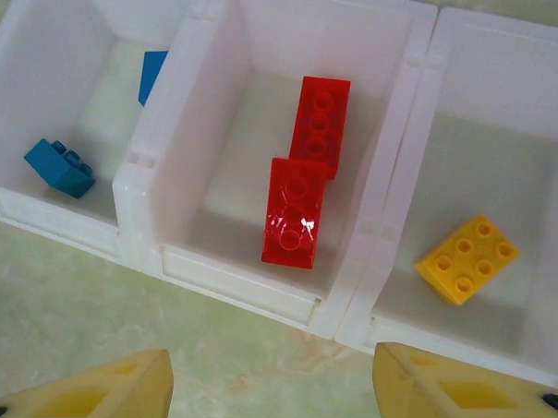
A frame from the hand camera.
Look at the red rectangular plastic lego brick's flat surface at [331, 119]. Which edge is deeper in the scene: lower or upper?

Upper

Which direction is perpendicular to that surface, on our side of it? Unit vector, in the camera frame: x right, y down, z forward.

(-0.14, -0.22, -0.97)

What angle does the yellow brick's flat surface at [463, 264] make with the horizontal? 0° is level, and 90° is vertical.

3°

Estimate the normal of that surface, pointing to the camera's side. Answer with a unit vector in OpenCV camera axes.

(-0.03, -0.24, -0.97)

